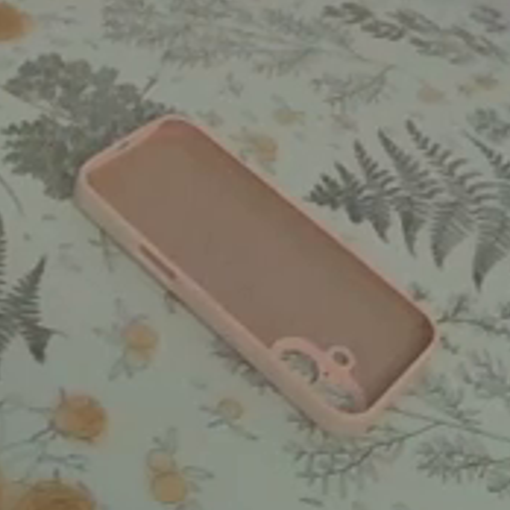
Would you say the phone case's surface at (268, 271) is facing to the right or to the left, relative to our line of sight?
To the right.

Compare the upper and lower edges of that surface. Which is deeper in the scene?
The upper edge.

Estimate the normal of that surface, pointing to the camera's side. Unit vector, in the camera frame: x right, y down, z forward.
[0.29, -0.62, -0.73]

